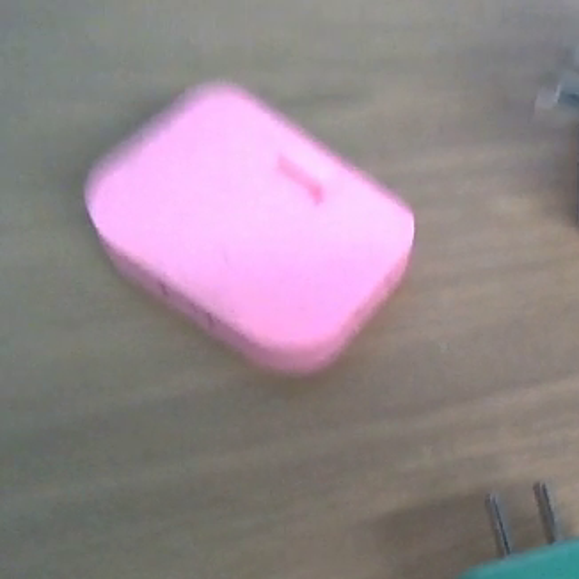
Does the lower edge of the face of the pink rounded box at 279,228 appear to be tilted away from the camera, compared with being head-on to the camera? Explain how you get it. Normal (right, down, forward): (0.03, -0.47, -0.88)
Result: No.
